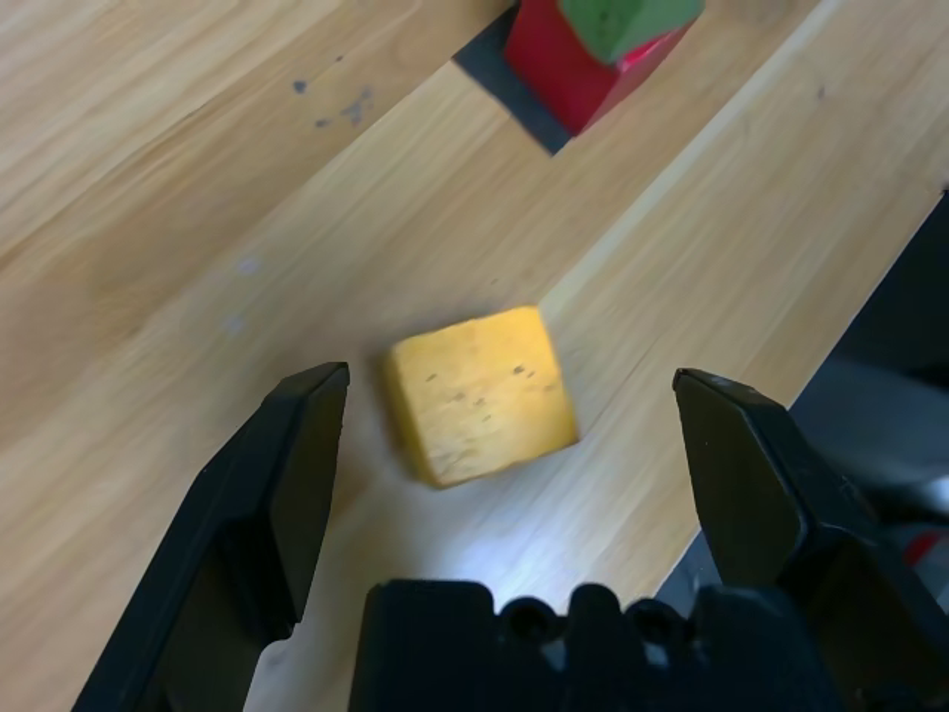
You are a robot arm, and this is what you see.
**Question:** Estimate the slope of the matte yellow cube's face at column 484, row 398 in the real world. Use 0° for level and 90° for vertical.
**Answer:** 4 deg.

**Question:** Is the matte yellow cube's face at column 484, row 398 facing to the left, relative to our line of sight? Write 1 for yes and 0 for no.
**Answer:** 0

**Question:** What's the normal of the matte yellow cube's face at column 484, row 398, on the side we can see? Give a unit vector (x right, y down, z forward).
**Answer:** [0.22, -0.11, -0.97]

